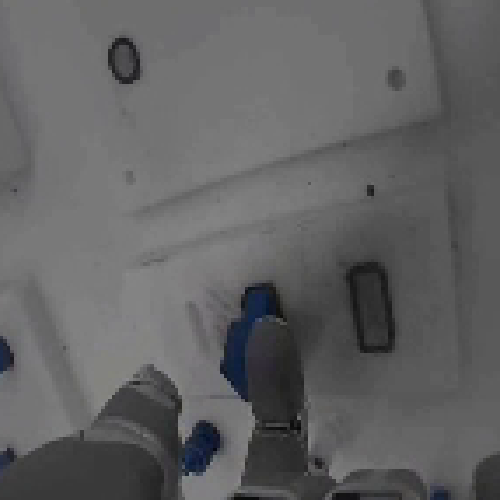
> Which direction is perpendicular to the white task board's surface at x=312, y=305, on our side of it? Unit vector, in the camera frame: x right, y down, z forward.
x=-0.39, y=0.37, z=-0.84
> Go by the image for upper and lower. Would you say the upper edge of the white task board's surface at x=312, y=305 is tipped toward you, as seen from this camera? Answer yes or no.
Yes.
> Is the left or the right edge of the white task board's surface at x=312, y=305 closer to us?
Right.
